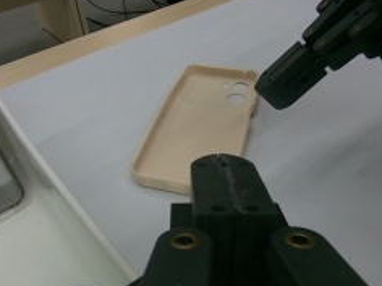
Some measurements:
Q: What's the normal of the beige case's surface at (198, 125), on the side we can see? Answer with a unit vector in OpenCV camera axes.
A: [-0.03, -0.75, -0.67]
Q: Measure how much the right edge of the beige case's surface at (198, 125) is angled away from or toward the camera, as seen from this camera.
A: 1° toward.
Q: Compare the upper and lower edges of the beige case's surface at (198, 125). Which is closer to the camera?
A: Lower.
